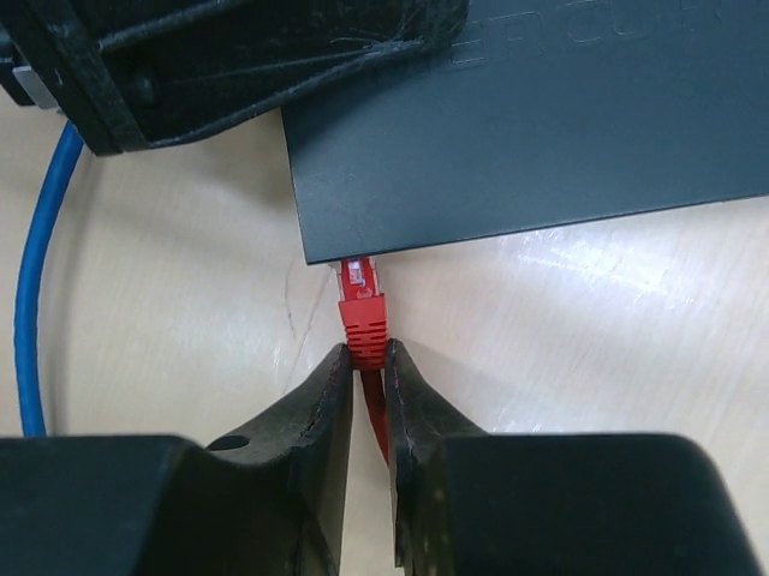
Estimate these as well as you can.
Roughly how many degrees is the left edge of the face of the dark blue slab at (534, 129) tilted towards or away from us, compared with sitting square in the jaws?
4° away from us
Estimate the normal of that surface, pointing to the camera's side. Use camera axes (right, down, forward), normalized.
(-0.08, 0.09, -0.99)
